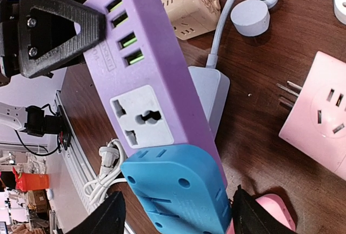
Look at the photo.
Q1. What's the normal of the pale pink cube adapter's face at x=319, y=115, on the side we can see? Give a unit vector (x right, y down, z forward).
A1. x=-0.66, y=-0.07, z=-0.75

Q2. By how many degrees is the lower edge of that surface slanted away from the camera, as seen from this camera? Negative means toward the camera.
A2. -4

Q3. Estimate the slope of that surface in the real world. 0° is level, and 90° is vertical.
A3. 1 degree

